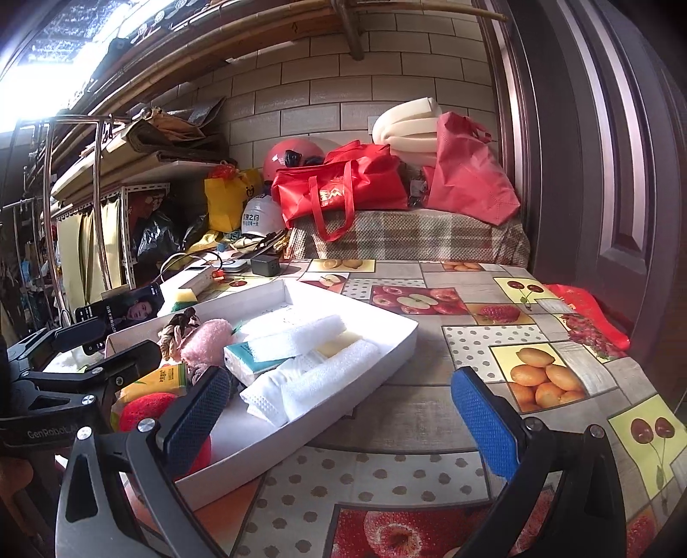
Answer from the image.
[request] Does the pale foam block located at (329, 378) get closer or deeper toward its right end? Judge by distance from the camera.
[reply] Deeper
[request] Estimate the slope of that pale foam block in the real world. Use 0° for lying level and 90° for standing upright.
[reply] 2 degrees
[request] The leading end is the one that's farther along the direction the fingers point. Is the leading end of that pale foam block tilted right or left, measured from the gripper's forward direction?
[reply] Right
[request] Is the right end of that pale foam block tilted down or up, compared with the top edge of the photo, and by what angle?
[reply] 34 degrees up
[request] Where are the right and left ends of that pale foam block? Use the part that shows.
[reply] (376, 345) and (281, 408)
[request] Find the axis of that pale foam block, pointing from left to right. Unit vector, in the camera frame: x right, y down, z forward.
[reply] [0.70, -0.29, 0.65]
